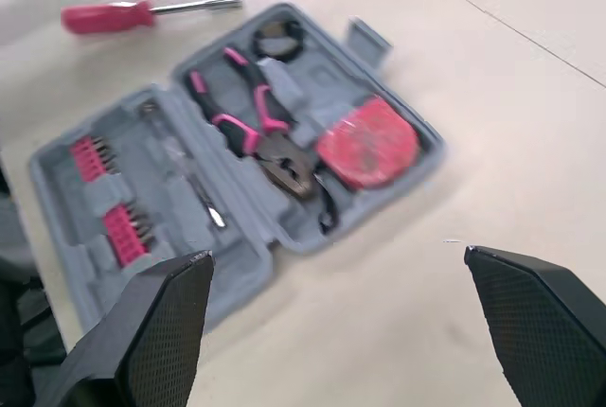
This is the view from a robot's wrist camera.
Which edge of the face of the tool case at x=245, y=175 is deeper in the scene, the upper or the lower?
Upper.
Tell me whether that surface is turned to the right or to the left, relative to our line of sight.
Left.
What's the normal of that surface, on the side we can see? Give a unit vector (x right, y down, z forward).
x=-0.22, y=-0.46, z=-0.86
